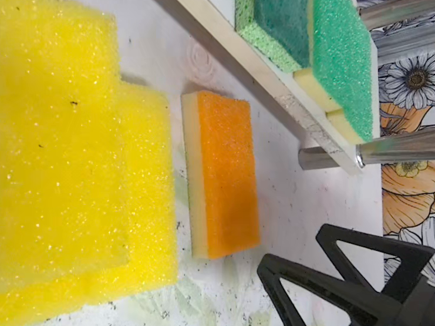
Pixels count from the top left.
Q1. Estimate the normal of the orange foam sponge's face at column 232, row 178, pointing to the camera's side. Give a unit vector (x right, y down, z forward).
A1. [0.80, -0.10, -0.59]

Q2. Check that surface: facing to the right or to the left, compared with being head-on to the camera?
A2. Right

